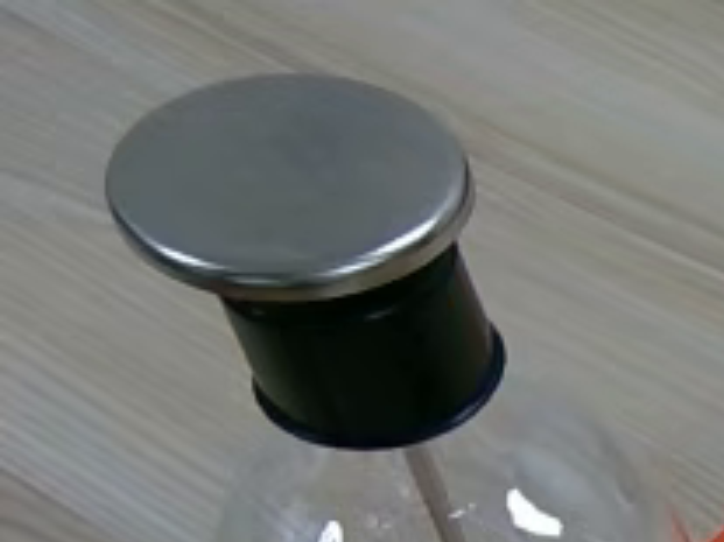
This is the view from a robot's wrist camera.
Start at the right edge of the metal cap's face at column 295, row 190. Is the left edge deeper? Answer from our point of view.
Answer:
yes
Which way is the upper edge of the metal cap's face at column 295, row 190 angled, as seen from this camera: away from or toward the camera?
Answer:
away from the camera
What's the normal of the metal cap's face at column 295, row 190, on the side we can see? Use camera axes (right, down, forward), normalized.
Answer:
(-0.25, -0.77, -0.59)
